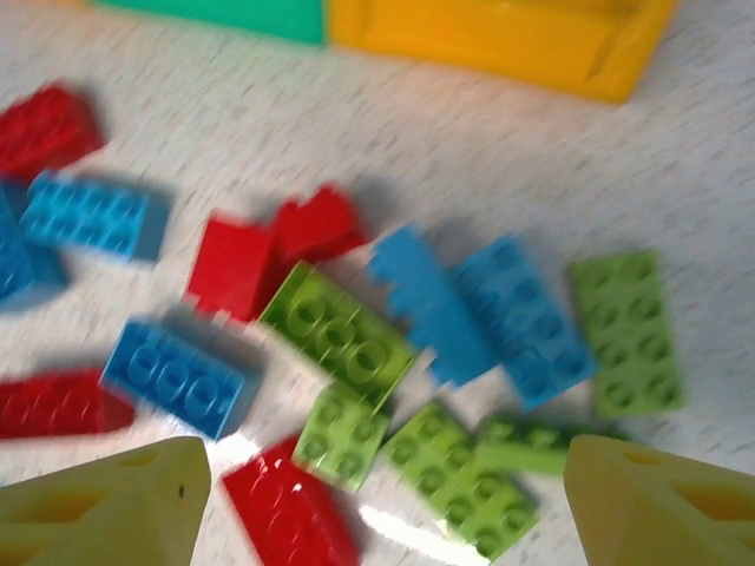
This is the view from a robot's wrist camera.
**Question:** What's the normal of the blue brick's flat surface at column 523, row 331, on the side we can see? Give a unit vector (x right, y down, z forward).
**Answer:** [-0.13, -0.10, -0.99]

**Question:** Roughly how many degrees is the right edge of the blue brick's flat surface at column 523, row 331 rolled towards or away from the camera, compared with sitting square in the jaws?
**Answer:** 6° towards.

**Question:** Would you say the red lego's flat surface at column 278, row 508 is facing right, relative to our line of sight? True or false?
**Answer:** False.

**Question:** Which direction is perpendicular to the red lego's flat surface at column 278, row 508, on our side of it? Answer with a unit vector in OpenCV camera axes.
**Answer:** [-0.13, -0.15, -0.98]

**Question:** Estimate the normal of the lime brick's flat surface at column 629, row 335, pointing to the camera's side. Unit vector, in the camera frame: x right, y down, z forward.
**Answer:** [-0.20, -0.09, -0.98]

